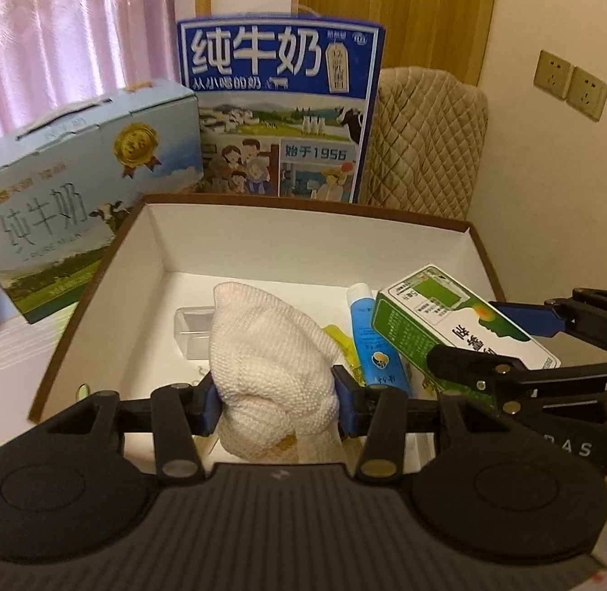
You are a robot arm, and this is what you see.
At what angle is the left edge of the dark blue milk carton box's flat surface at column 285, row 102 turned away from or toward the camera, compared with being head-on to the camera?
Away from the camera by 4 deg.
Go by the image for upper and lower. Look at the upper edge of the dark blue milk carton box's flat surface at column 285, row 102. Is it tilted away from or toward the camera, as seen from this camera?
Toward the camera.
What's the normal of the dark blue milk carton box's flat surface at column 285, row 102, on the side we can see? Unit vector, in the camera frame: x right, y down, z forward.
[-0.04, 0.76, -0.65]
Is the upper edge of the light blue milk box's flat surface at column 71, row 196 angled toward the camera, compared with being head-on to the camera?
Yes.
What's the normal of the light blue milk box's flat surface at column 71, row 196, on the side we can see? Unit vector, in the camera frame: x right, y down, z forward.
[0.60, 0.65, -0.46]
